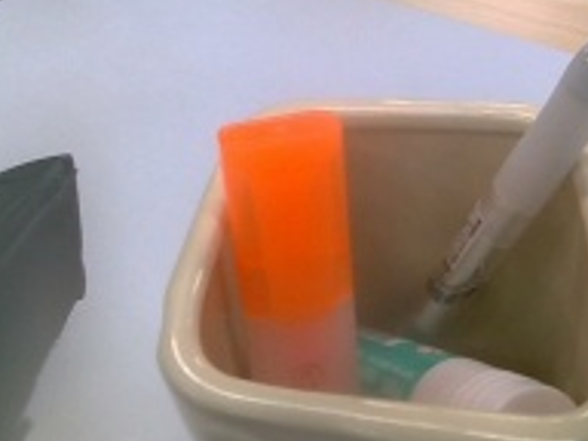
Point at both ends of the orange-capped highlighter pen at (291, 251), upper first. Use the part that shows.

(277, 114) and (306, 396)

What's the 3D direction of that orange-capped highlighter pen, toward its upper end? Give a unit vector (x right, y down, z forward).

[-0.09, -0.92, -0.37]

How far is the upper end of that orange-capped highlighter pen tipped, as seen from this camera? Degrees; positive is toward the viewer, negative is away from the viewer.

26

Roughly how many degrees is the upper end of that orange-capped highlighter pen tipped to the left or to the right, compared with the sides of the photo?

left by 6 deg

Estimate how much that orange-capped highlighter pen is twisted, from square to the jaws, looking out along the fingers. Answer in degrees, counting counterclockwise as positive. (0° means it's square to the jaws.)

6

